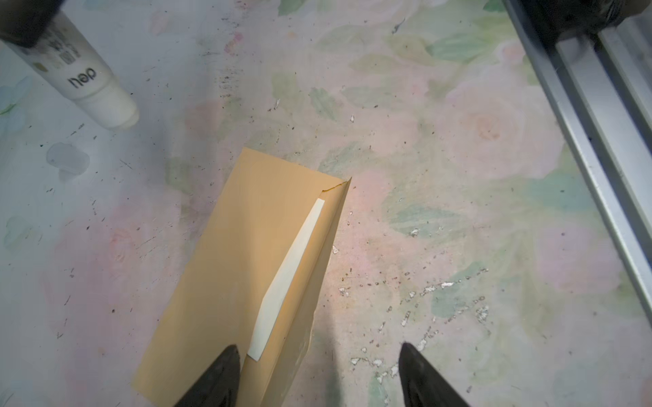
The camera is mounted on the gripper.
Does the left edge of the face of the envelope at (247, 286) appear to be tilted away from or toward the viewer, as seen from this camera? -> away
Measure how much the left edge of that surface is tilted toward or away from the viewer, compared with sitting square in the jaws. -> 12 deg away
